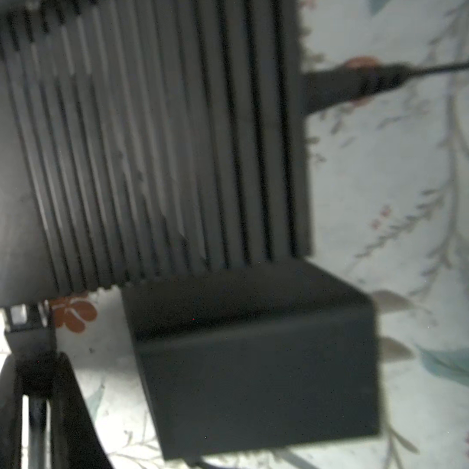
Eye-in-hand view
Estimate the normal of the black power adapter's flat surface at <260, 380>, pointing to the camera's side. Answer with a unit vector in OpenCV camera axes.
[0.42, 0.29, -0.86]
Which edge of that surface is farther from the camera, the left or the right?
Right.
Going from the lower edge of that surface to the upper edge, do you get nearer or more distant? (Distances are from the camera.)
Nearer.
